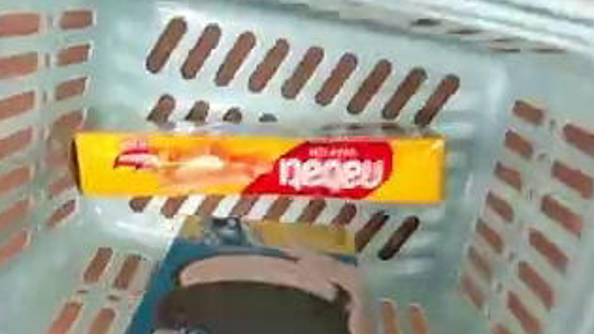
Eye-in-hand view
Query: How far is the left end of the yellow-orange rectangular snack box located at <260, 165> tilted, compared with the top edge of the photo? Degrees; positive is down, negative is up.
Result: -1
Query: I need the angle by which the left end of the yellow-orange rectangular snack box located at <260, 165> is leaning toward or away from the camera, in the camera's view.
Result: 3 degrees away from the camera
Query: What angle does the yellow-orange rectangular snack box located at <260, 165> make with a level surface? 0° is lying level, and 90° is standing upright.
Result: 0 degrees
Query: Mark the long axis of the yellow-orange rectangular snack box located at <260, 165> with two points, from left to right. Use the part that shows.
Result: <74, 161> and <443, 170>
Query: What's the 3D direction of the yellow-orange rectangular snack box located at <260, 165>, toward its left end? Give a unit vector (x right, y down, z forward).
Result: [-1.00, -0.03, 0.00]
